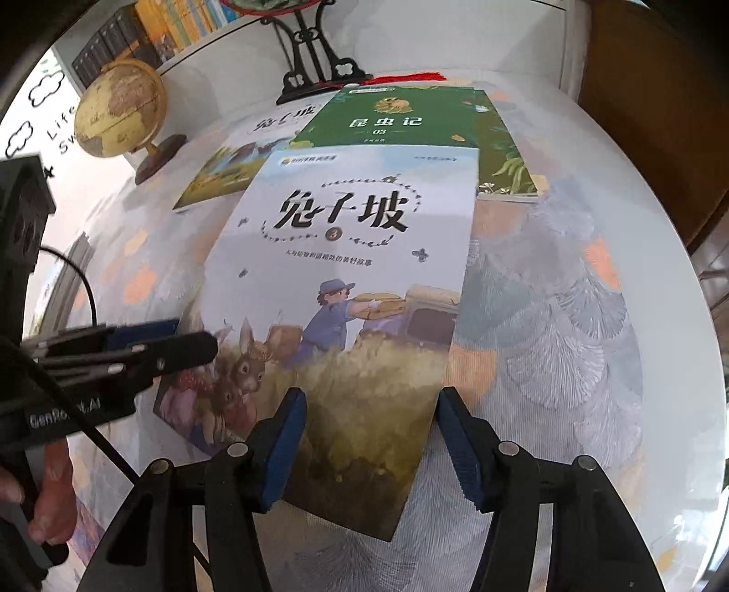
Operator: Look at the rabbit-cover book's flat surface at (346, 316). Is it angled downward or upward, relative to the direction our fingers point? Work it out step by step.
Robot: Normal (right, down, forward): (-0.19, -0.44, -0.88)
Fingers: (0.01, -0.16, 0.99)
Result: up
